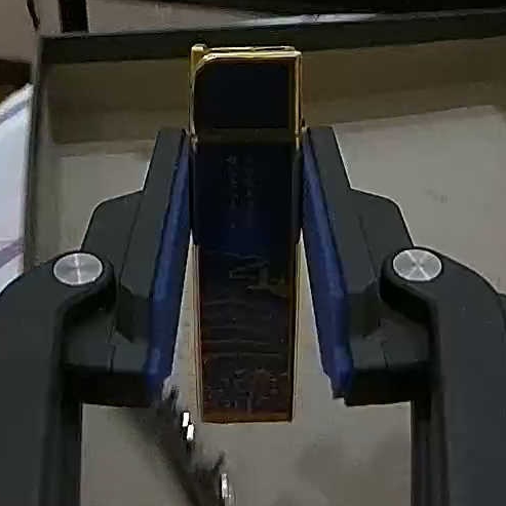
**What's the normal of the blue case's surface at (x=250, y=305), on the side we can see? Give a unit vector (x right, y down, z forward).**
[0.06, 0.42, -0.91]

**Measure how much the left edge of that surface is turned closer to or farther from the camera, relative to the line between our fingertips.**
closer to the camera by 2 degrees

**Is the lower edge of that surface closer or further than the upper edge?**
further

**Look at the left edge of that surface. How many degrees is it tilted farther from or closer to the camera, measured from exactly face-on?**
closer to the camera by 4 degrees

